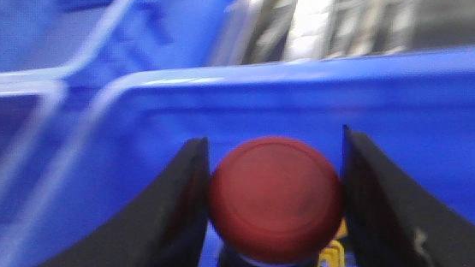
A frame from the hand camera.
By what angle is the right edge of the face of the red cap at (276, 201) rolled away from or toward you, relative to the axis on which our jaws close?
6 deg away
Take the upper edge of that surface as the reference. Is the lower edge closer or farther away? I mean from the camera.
closer
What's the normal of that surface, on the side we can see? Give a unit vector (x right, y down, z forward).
[0.01, -0.40, -0.91]
